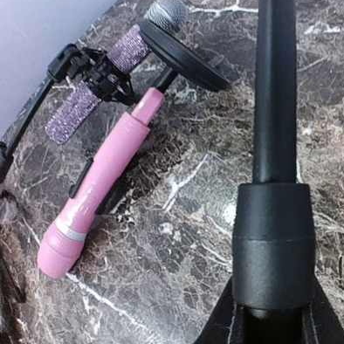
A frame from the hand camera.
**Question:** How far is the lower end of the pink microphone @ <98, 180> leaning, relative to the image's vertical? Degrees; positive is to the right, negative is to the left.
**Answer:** -32

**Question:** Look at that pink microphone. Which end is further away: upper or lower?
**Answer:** Lower

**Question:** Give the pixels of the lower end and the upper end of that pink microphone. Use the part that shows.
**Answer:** <46, 274> and <159, 91>

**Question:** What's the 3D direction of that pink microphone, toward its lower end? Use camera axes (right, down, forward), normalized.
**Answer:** (-0.57, 0.81, 0.11)

